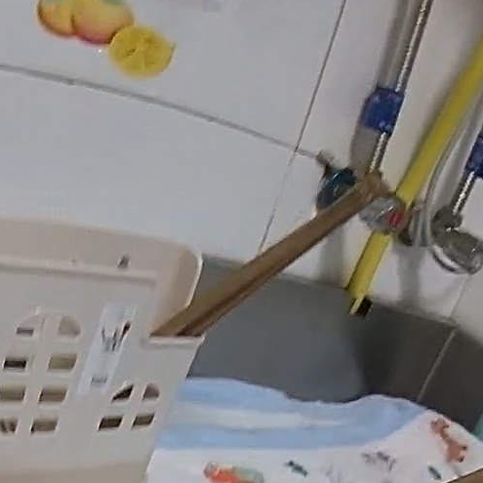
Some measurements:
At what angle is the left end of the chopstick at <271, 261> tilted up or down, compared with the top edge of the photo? 36° down
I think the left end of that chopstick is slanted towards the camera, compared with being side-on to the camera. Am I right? No
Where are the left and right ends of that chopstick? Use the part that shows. <160, 345> and <382, 181>
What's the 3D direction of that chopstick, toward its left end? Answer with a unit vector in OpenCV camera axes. (-0.72, 0.59, 0.37)
